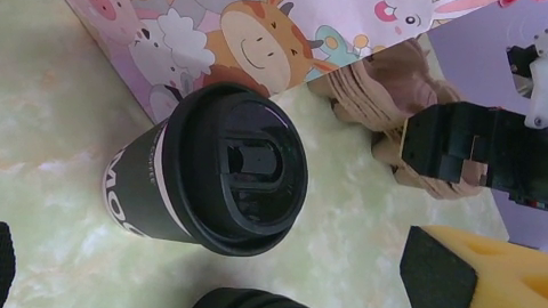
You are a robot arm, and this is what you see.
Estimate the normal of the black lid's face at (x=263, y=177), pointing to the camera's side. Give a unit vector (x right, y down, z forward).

(0.73, -0.18, -0.66)

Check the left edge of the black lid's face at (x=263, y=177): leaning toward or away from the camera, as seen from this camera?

Toward.

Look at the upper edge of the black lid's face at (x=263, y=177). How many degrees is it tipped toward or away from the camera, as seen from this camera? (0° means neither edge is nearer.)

12 degrees away.

